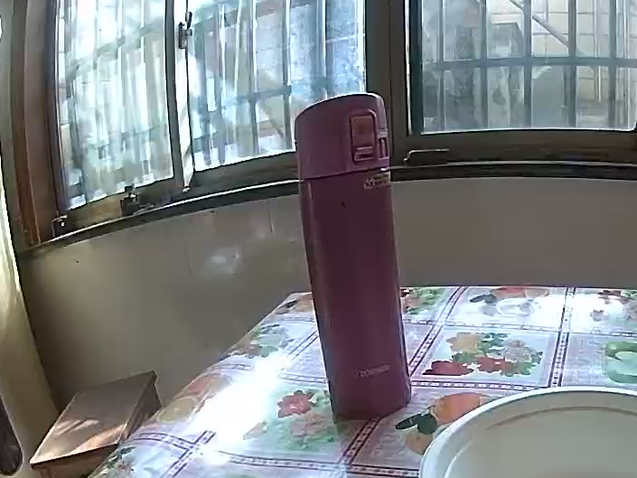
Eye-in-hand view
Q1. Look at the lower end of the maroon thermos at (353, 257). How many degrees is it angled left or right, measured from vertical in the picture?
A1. right by 6°

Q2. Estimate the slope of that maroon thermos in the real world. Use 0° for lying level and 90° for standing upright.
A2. 89°

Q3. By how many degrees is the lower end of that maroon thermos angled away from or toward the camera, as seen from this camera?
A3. away by 14°

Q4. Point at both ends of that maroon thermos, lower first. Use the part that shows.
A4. (375, 419) and (340, 95)

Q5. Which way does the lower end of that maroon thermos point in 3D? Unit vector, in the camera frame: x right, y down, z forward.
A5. x=0.14, y=0.97, z=0.18

